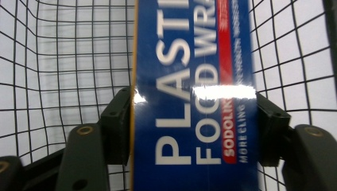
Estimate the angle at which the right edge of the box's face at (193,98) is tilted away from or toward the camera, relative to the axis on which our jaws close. 1° away.
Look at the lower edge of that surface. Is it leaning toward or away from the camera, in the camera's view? Toward.
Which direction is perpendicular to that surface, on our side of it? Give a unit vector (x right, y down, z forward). x=0.01, y=-0.17, z=-0.98
